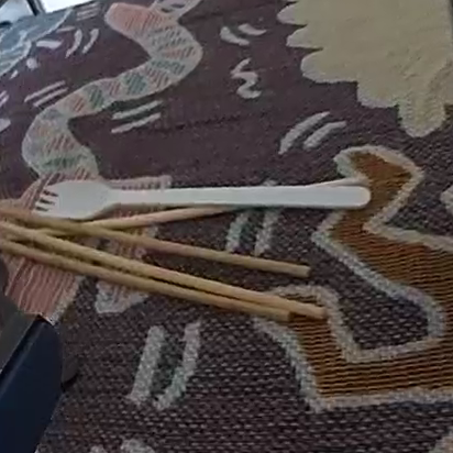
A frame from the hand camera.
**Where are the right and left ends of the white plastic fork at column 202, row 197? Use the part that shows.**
column 369, row 195 and column 35, row 198

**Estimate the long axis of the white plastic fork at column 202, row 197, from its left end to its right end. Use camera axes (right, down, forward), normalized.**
x=0.89, y=0.01, z=-0.45

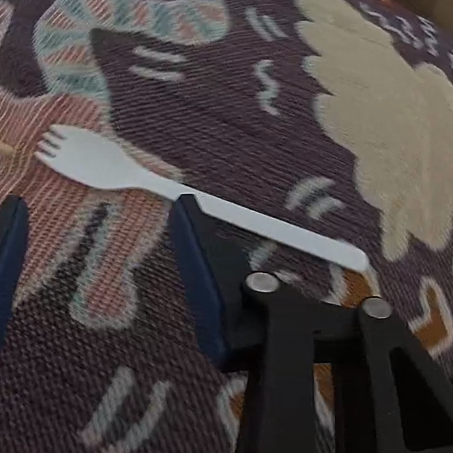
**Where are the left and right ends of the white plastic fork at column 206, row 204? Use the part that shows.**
column 41, row 138 and column 371, row 263

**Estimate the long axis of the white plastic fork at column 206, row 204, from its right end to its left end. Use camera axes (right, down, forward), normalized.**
x=-0.91, y=-0.35, z=-0.23

